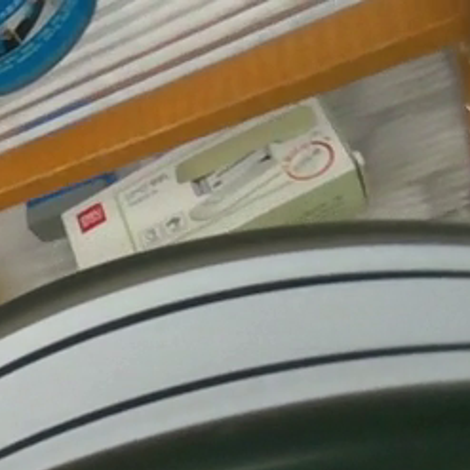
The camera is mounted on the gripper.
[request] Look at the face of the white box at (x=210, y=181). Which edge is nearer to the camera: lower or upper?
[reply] the lower edge
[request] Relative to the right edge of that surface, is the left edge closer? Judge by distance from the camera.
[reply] no
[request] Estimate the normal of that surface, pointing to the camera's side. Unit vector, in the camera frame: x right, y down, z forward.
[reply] (-0.28, -0.45, -0.85)
